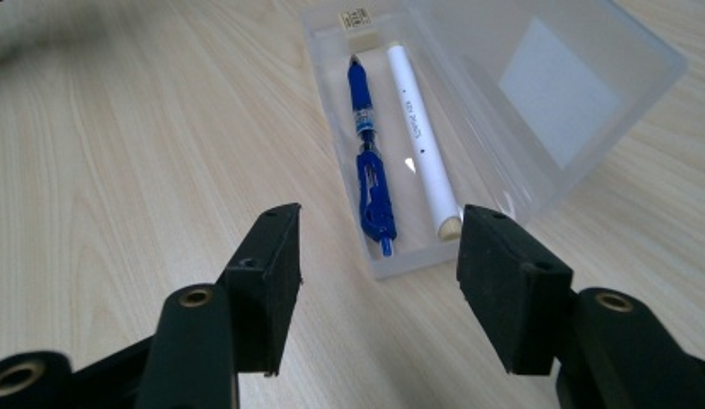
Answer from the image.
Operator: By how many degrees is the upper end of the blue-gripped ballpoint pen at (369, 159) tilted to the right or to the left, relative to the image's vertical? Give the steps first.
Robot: Ends: upper (355, 56); lower (382, 257)
Result: 8° left
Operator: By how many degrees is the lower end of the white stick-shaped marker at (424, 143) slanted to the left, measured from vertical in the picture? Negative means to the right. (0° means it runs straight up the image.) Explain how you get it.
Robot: Ends: lower (452, 239); upper (394, 43)
Result: -17
